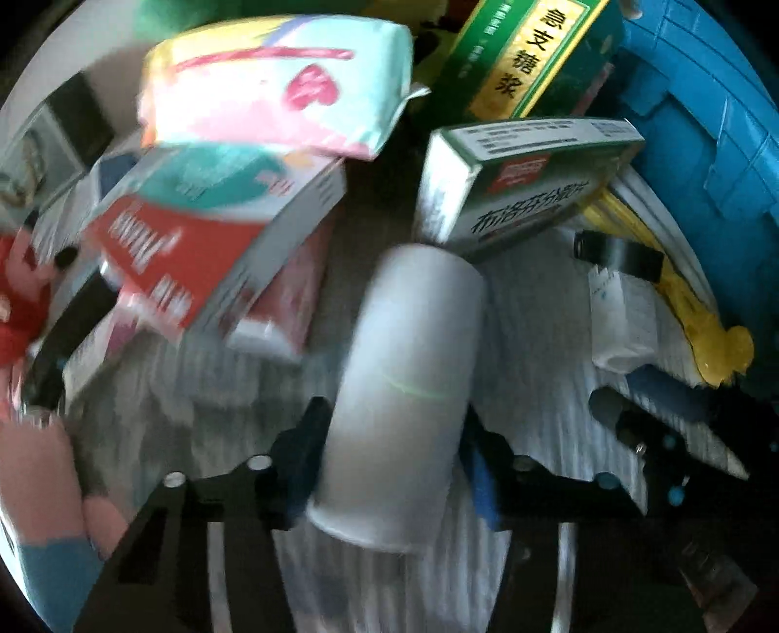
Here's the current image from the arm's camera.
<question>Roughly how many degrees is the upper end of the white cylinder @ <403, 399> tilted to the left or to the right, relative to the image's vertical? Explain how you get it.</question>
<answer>Ends: upper <436, 248>; lower <365, 547>
Result: 13 deg right</answer>
